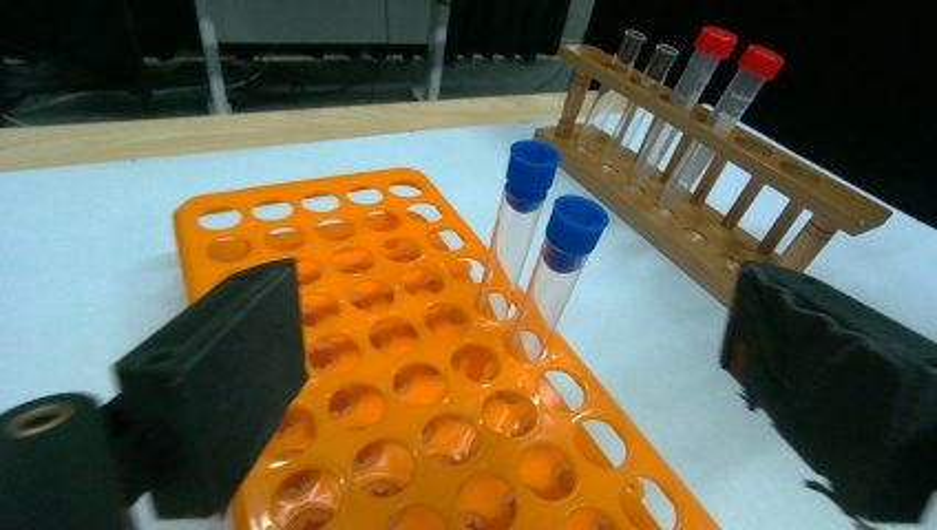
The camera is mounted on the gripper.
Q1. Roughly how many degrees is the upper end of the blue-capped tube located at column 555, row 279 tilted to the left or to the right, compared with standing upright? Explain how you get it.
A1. Ends: upper column 590, row 199; lower column 520, row 358
Axis, lower to upper (right, down, forward): [0.15, -0.67, -0.73]
Up: [0.17, -0.74, -0.65]
Result: Right by 1°

